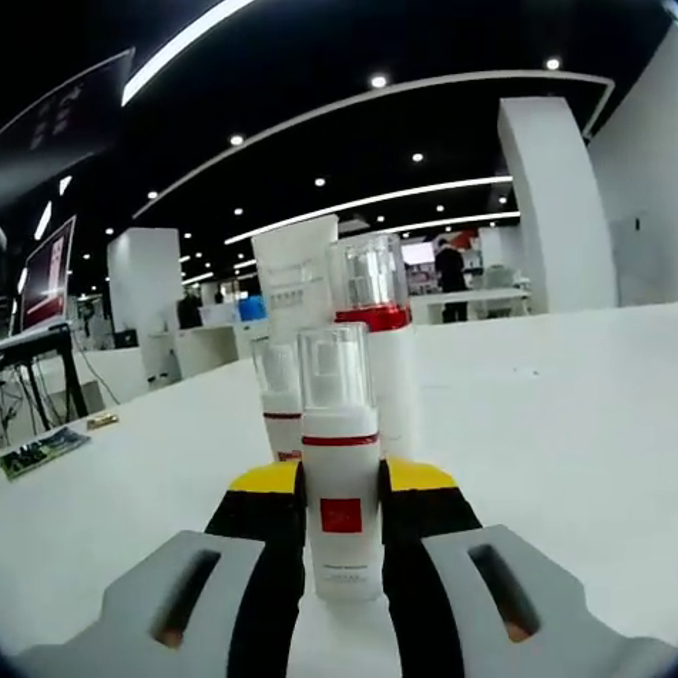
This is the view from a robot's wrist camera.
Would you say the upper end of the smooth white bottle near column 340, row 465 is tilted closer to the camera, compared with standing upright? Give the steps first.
Ends: upper column 332, row 324; lower column 349, row 601
Axis, lower to upper (right, down, forward): x=-0.05, y=-1.00, z=0.06
Up: x=-0.14, y=-0.98, z=-0.15
Result: No.
